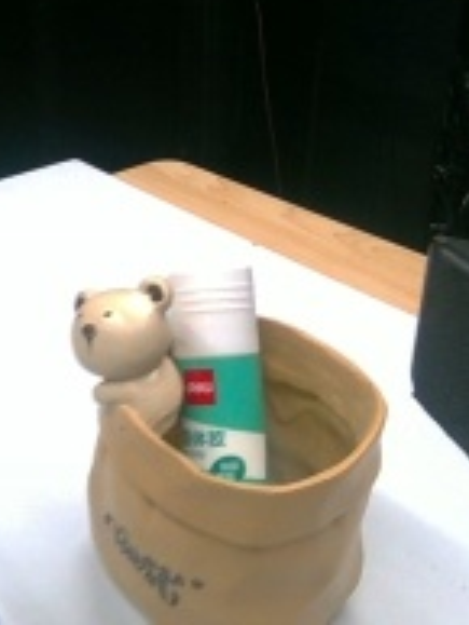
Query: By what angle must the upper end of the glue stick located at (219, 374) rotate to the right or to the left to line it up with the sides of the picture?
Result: Turn it 4 deg right.
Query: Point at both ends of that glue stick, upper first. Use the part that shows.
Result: (212, 271) and (227, 482)
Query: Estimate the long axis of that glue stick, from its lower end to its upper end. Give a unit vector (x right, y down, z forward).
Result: x=-0.06, y=-1.00, z=-0.02
